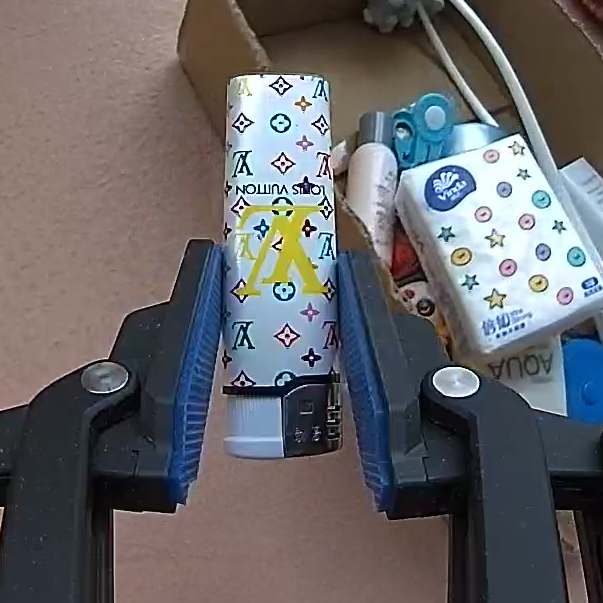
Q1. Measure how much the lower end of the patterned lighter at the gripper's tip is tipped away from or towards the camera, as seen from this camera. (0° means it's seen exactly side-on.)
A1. Towards by 7°.

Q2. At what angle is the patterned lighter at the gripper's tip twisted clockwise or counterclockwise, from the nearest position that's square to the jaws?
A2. Counterclockwise by 3°.

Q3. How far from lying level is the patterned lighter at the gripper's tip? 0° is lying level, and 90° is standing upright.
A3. 13°.

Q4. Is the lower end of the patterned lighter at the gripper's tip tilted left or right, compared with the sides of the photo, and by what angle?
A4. Right by 3°.

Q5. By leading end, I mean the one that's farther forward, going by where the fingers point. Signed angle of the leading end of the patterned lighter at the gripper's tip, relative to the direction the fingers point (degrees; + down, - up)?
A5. -53

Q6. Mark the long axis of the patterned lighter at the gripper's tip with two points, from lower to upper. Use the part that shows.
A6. (288, 457) and (271, 74)

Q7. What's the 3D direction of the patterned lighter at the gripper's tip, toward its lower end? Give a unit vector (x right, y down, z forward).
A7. (0.05, 1.00, -0.05)

